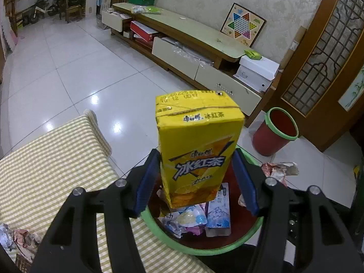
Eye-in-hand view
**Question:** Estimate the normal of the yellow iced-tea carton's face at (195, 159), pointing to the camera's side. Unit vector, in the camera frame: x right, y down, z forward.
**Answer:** x=0.16, y=0.71, z=-0.69

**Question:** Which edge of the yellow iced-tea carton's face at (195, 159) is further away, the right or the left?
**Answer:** Right.

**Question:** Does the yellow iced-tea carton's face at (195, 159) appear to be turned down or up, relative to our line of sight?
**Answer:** Down.

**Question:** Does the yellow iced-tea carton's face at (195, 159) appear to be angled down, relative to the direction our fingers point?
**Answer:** Yes.

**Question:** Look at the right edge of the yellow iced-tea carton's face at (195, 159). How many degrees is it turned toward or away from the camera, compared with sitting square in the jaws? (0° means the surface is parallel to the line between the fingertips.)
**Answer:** 13 deg away.

